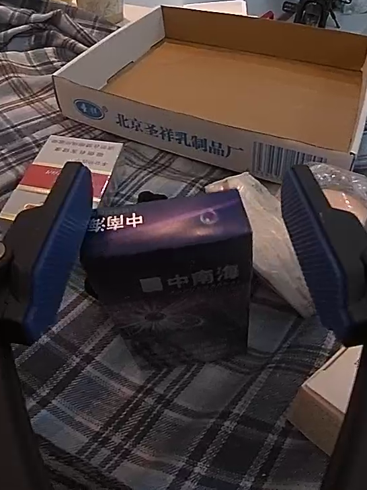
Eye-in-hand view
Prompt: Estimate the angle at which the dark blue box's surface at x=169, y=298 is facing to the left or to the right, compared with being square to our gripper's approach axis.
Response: 6 degrees right.

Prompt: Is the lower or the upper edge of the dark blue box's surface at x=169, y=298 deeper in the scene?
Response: Lower.

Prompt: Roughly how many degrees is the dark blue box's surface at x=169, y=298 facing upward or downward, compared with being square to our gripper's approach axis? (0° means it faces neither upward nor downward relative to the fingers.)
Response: 13 degrees down.

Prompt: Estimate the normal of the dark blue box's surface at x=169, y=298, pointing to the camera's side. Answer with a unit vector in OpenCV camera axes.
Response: [0.11, 0.79, -0.60]

